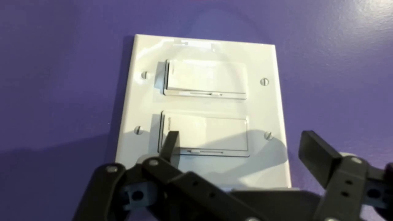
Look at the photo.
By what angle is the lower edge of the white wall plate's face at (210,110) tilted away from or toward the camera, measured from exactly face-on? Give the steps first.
Normal (right, down, forward): x=0.05, y=-0.36, z=-0.93
Result: 21° toward
